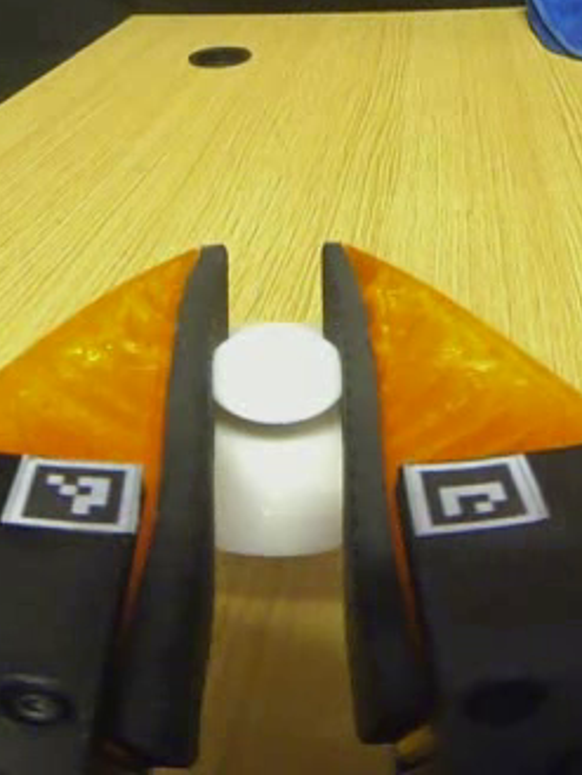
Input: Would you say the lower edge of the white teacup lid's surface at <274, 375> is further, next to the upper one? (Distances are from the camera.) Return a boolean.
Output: False
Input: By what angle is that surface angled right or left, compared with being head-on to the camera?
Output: 4° left
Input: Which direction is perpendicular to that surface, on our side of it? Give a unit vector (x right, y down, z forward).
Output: x=-0.04, y=-0.57, z=-0.82
